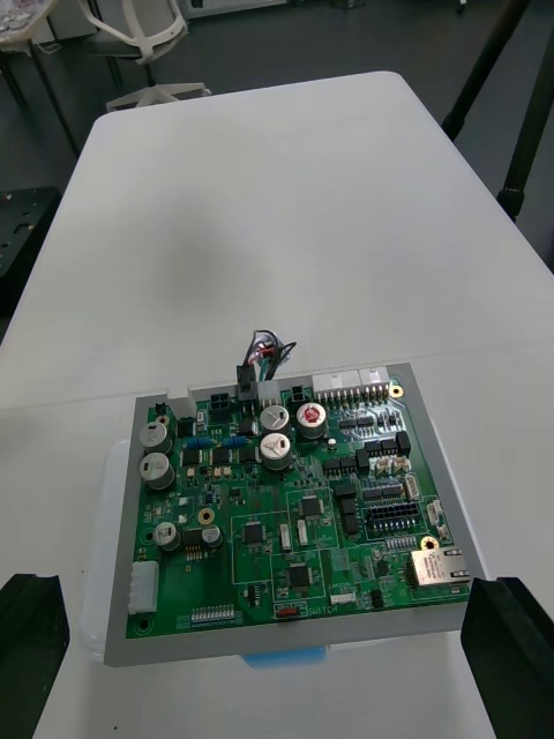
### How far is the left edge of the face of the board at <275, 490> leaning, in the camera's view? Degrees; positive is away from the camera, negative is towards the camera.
7

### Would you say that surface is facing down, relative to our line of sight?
nope

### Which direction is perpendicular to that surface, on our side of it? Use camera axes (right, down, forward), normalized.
(-0.11, -0.62, -0.78)

